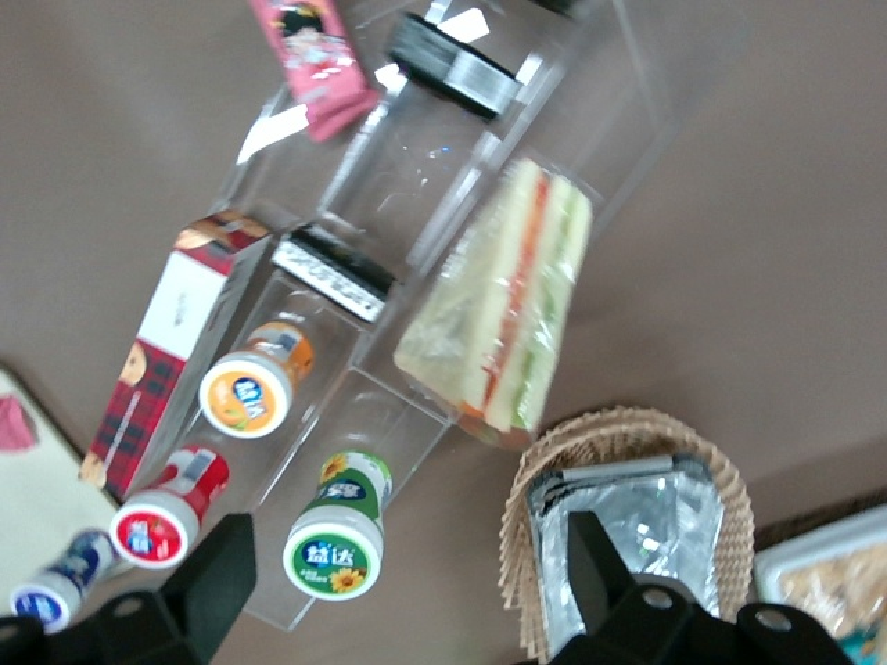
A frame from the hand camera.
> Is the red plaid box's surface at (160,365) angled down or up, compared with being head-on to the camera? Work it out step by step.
Normal (right, down, forward): x=-0.02, y=0.34, z=-0.94
Result: Down.
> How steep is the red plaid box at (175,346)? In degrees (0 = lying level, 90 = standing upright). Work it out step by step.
Ends: upper (236,211); lower (107,496)
Axis, lower to upper (right, down, forward): x=0.51, y=-0.81, z=-0.28
Up: x=-0.04, y=0.32, z=-0.95
Result: 1 deg.
